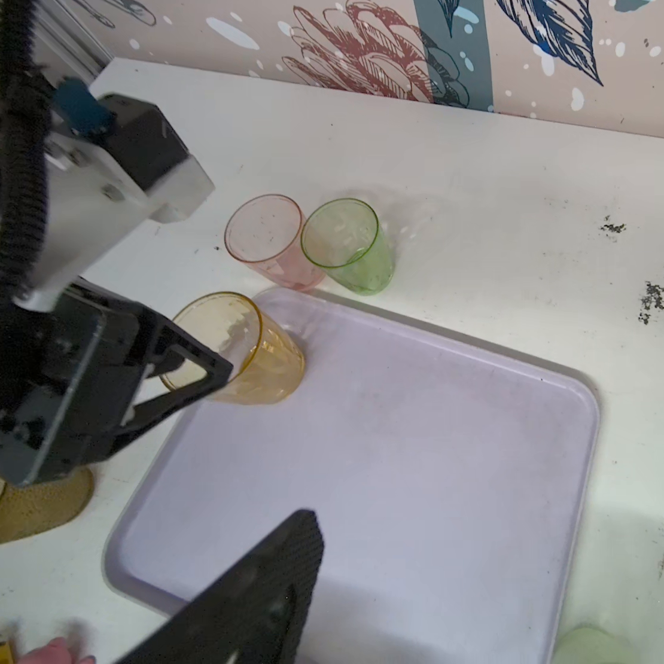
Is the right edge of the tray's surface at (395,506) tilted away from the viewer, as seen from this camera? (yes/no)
no

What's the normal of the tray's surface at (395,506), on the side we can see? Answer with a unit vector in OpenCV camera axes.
x=-0.41, y=-0.35, z=-0.84

